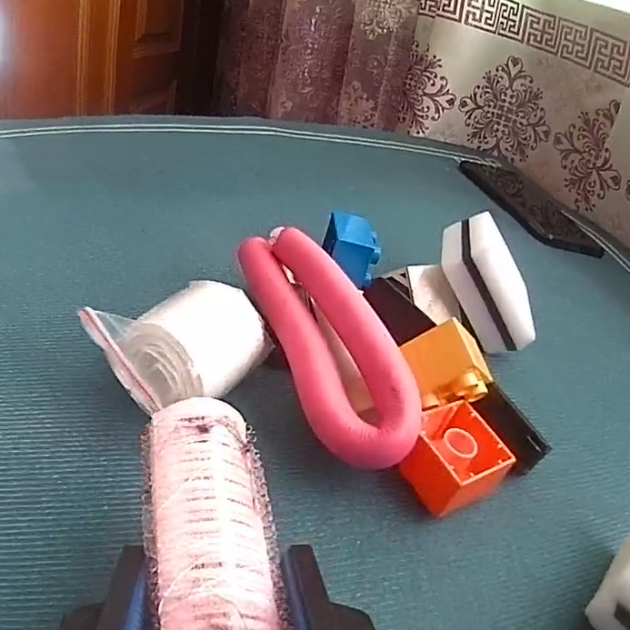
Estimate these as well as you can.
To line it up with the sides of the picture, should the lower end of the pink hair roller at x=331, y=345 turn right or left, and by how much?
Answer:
turn it 29 deg left
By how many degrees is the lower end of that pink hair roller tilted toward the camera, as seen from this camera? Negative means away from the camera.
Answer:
37
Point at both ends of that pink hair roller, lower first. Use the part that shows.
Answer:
x=394, y=464 and x=263, y=229
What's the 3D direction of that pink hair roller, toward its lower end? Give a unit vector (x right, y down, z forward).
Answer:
x=0.39, y=0.68, z=-0.62
